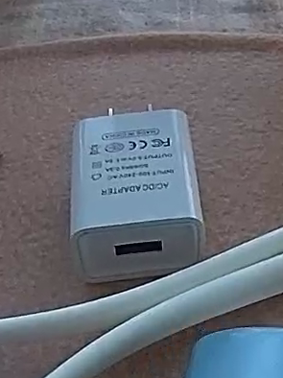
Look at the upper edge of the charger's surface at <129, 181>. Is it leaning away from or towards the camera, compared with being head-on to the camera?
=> Away
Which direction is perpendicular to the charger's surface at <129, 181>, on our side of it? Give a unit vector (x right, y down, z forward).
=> x=-0.07, y=-0.71, z=-0.70
